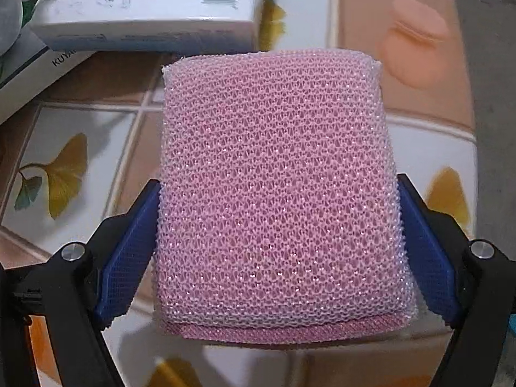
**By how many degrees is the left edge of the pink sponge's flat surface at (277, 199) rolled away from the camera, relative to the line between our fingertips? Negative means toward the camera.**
5

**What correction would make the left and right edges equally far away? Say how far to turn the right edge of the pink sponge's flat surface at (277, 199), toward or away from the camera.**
Turn it 4° away from the camera.

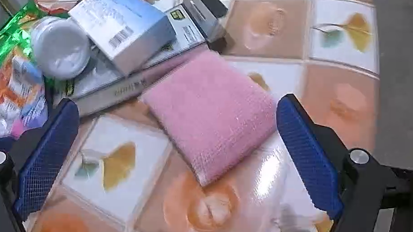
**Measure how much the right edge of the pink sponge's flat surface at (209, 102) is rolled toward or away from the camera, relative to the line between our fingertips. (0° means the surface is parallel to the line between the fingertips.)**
20° toward.

